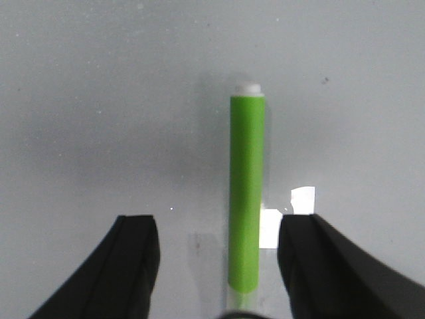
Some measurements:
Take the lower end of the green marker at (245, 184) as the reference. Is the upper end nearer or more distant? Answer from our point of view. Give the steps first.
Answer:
Ends: upper (248, 83); lower (241, 293)
Axis, lower to upper (right, down, forward): [0.01, -0.98, -0.19]
Result: Nearer
